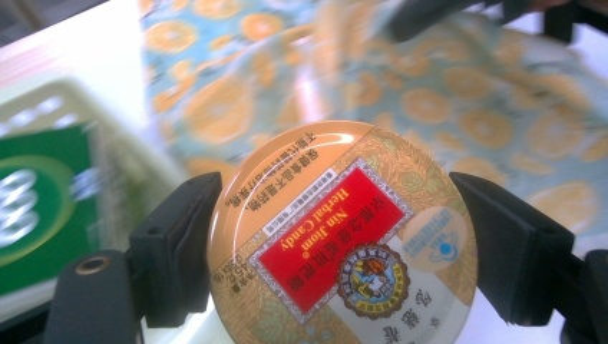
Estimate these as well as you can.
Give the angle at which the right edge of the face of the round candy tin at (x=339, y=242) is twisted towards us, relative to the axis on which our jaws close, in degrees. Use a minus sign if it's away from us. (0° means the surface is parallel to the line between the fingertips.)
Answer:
-1
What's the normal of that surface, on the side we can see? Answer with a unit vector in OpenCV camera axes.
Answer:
x=0.02, y=-0.18, z=-0.98
